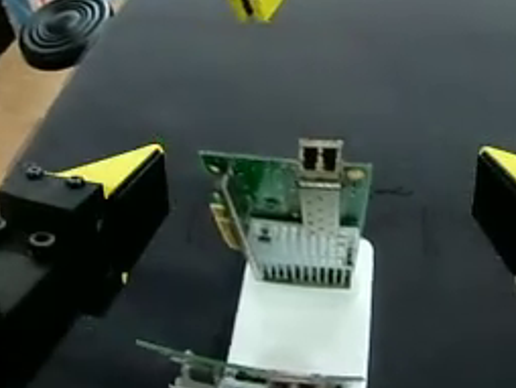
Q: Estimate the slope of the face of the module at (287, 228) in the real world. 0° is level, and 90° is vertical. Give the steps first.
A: Normal (right, down, forward): [-0.20, 0.82, -0.53]
Up: [-0.12, -0.50, -0.86]
Result: 86 degrees
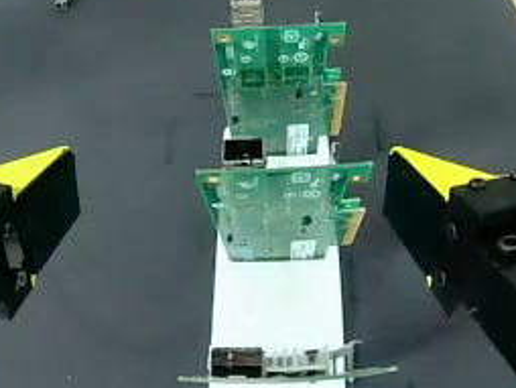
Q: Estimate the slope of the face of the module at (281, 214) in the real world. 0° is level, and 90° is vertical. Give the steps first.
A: Normal (right, down, forward): [-0.01, 0.91, -0.40]
Up: [-0.06, -0.41, -0.91]
Result: 90 degrees
